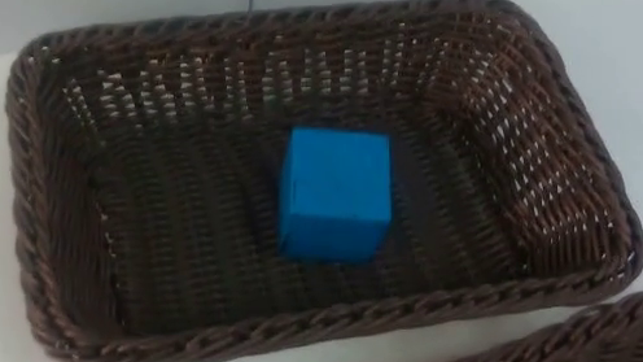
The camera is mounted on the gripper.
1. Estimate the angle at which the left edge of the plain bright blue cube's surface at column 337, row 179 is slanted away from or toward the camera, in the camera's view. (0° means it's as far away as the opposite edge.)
12° toward the camera
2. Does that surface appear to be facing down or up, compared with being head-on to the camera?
up
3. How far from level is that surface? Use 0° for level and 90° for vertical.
3°
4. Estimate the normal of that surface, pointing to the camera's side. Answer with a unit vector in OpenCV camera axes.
(0.16, -0.52, -0.84)
